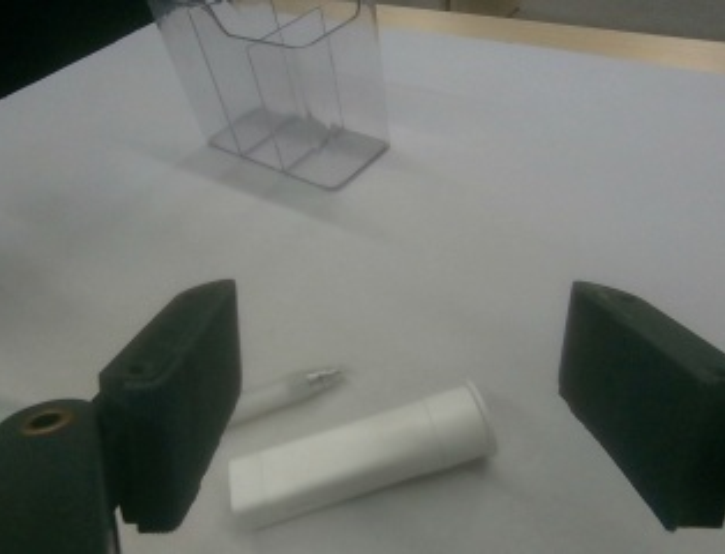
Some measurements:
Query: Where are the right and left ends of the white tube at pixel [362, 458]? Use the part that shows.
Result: [490, 421] and [229, 496]
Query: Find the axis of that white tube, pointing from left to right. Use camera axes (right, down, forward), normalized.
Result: (0.96, -0.26, 0.06)
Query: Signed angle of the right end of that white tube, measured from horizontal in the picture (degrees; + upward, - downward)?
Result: 16
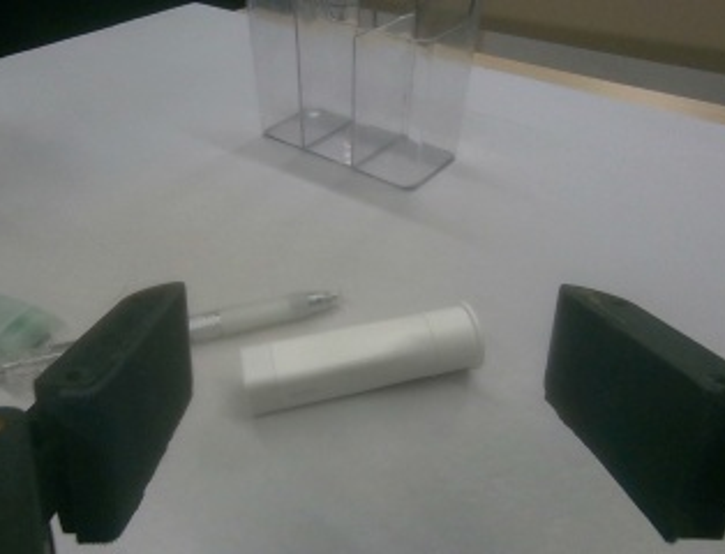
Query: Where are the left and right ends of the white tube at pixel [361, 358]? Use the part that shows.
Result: [241, 385] and [482, 331]
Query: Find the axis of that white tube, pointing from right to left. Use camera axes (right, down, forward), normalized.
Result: (-0.96, 0.19, -0.21)
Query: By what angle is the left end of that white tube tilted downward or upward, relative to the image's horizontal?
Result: Downward by 12°
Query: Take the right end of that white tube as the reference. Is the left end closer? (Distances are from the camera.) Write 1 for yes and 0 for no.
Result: 1
